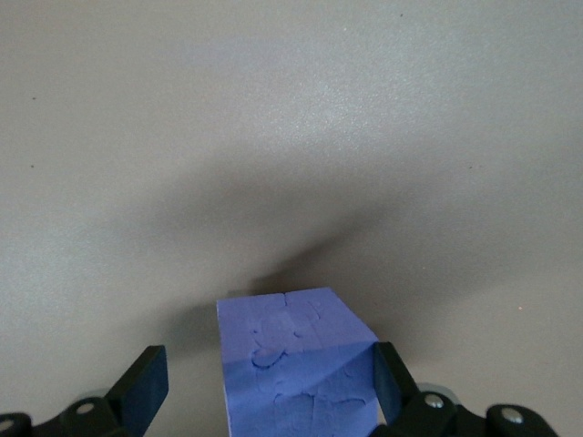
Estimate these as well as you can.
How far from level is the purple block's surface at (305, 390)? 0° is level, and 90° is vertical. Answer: 16 degrees.
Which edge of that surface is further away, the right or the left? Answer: Right.
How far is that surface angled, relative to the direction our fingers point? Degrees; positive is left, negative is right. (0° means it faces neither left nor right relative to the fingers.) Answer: -12
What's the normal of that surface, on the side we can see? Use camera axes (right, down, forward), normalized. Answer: [0.20, 0.05, -0.98]
